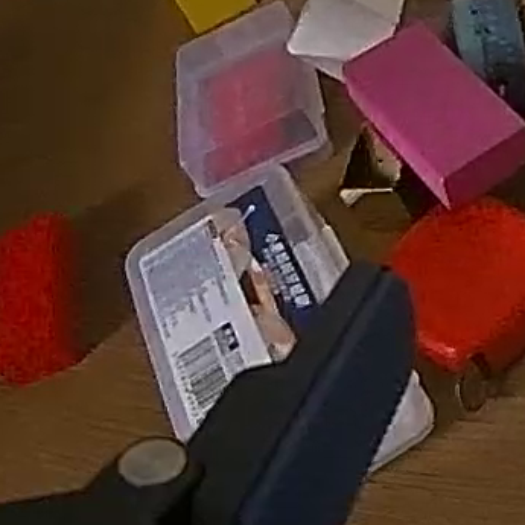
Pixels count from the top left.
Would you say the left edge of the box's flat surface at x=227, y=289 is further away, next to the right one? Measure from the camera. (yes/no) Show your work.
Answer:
Normal (right, down, forward): (-0.50, -0.55, -0.67)
Result: Yes
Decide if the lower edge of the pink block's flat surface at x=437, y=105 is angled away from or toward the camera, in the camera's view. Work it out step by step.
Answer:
Normal (right, down, forward): (-0.40, -0.54, -0.74)
Result: Toward the camera
